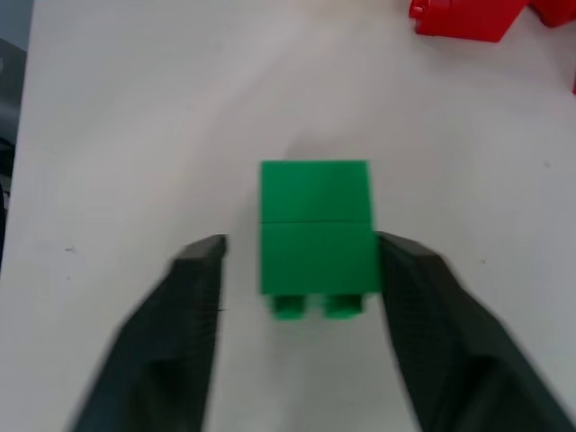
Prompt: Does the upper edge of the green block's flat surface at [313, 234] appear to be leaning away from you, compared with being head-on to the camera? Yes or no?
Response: yes

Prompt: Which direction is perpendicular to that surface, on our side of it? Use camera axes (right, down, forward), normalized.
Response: [0.01, -0.24, -0.97]

